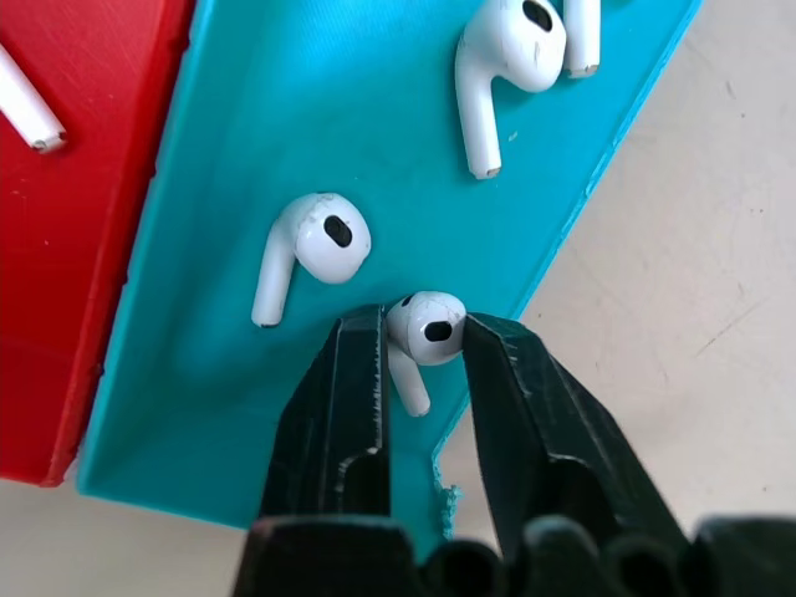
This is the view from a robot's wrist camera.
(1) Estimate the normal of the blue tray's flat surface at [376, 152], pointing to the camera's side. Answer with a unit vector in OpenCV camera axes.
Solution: x=0.16, y=0.37, z=-0.92
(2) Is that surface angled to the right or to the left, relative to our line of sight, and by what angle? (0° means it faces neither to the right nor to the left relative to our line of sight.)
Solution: to the right by 7 deg
